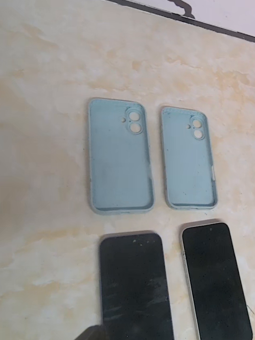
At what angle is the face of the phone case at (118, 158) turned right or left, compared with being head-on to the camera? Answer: right by 8°
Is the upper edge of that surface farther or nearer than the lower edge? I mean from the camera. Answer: farther
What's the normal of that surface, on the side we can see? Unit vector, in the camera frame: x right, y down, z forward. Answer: x=0.14, y=-0.43, z=-0.89
